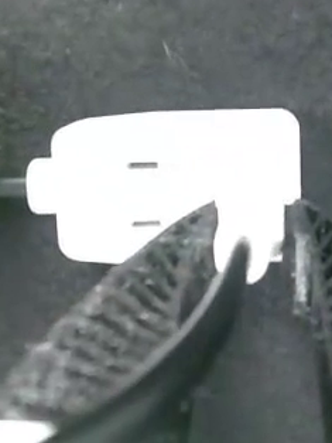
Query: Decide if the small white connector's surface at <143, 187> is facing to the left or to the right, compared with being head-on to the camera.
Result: Left.
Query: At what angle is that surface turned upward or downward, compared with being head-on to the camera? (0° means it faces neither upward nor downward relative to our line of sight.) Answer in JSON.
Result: {"direction": "down", "degrees": 11}
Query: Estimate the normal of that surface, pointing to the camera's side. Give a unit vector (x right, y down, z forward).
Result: x=-0.16, y=0.23, z=-0.96
